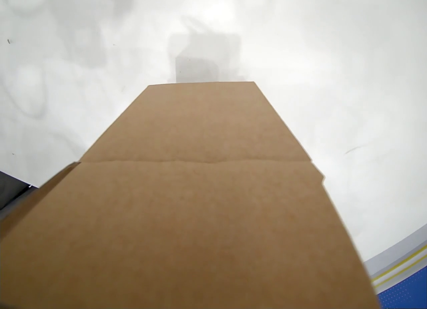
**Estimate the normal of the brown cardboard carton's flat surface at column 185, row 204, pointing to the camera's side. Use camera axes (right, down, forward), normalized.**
(0.02, -0.76, -0.66)

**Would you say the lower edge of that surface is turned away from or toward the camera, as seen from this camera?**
toward the camera

